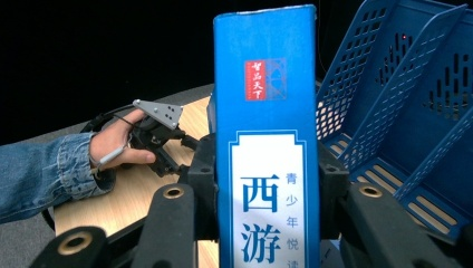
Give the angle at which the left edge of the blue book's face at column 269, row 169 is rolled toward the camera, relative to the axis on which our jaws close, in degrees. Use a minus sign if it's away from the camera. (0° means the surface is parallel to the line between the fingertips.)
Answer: -6
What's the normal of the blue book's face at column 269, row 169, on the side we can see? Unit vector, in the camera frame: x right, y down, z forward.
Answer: x=-0.10, y=-0.02, z=-0.99
